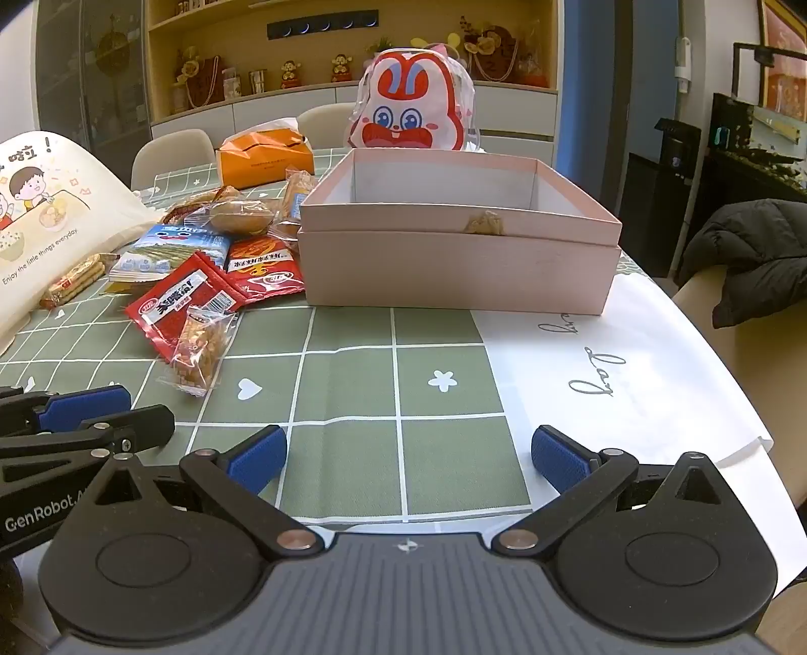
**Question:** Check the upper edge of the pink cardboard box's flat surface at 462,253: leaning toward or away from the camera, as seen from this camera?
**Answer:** toward

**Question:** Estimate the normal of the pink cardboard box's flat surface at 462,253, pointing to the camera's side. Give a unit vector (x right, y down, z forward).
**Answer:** (-0.04, 0.53, -0.84)

